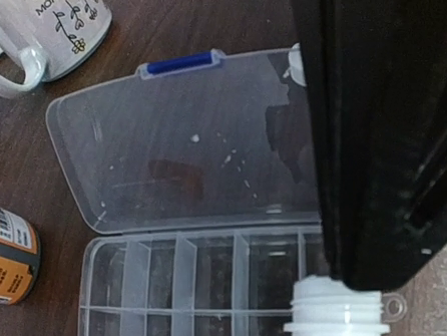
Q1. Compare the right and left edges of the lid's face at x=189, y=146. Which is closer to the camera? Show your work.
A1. Normal (right, down, forward): [-0.14, 0.53, -0.84]
Result: The right edge.

